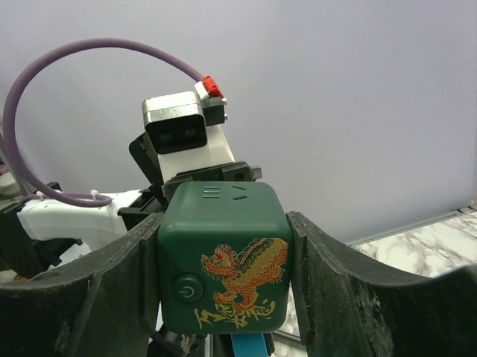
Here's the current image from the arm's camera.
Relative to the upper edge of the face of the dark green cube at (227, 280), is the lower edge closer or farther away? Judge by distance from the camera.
Farther away.

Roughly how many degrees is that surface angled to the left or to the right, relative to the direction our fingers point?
2° right.

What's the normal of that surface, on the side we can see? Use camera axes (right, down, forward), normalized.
[0.02, 0.25, -0.97]

